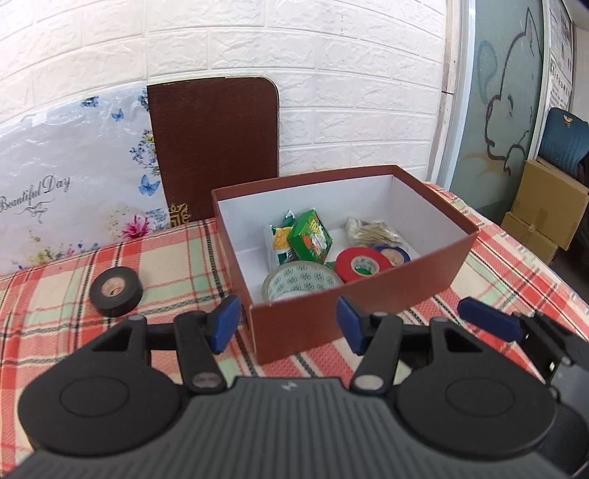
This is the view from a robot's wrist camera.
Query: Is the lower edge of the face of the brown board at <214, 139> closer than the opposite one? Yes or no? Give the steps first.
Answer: Normal (right, down, forward): (0.44, 0.50, -0.75)
Result: no
